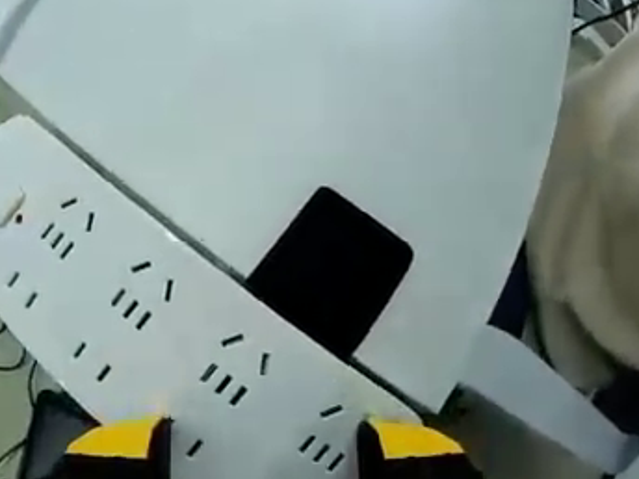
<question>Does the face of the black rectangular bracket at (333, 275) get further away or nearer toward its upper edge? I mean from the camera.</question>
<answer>Further away.</answer>
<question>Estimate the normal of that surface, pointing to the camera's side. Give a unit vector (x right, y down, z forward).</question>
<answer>[0.18, -0.31, -0.93]</answer>
